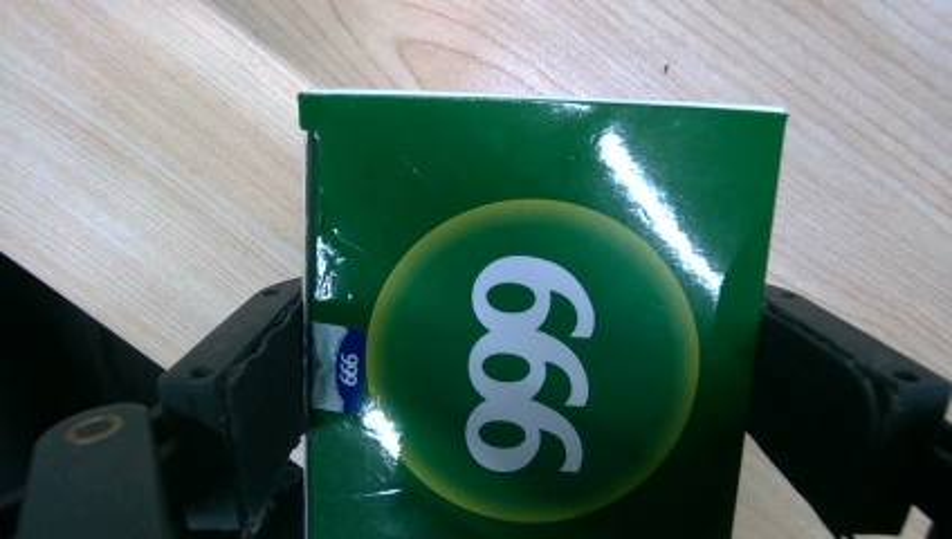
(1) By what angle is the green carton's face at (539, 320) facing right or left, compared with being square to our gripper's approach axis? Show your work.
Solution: Normal (right, down, forward): [-0.04, 0.13, -0.99]
Fingers: [-0.01, -0.31, 0.95]
Result: left by 3°
